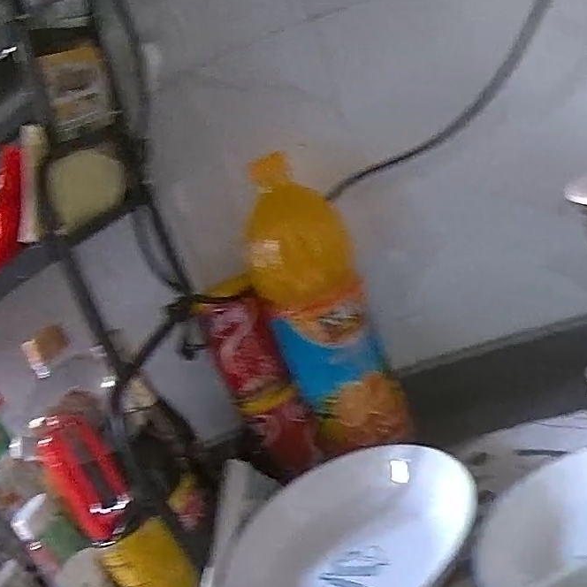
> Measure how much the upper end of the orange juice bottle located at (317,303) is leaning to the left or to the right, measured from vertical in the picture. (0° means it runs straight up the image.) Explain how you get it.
Ends: upper (268,154); lower (376,450)
Result: 20 deg left
